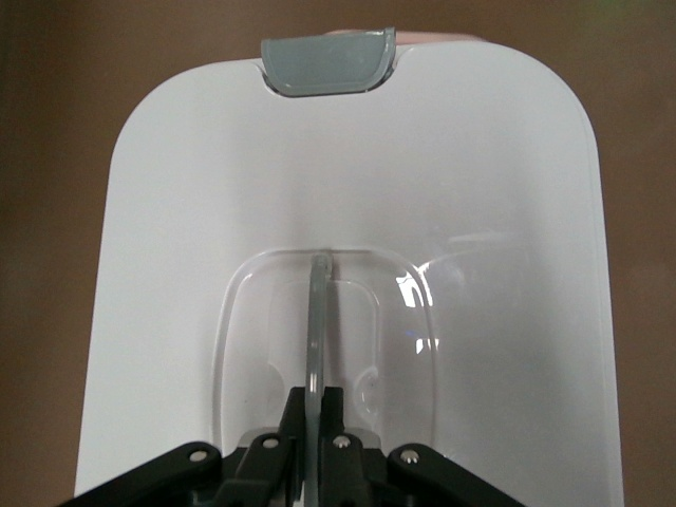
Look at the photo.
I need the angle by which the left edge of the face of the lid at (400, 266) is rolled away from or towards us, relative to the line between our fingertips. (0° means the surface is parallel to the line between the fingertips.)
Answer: away from us by 8°
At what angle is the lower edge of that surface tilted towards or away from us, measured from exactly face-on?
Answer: towards us by 6°
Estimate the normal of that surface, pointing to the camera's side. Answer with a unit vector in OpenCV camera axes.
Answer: x=-0.15, y=-0.14, z=-0.98
